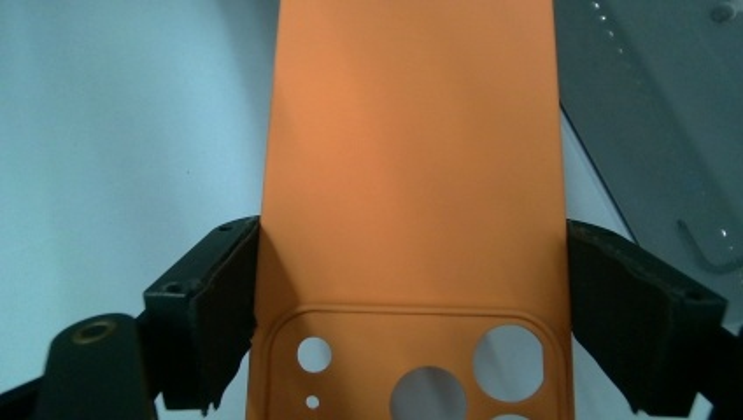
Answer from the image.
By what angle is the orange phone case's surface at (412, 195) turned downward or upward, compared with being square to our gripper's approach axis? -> upward by 29 degrees
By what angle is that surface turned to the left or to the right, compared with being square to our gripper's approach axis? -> to the left by 2 degrees
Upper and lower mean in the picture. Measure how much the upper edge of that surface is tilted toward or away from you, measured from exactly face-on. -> away from me by 13 degrees
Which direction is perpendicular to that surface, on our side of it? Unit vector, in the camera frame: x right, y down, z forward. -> [-0.03, -0.19, -0.98]
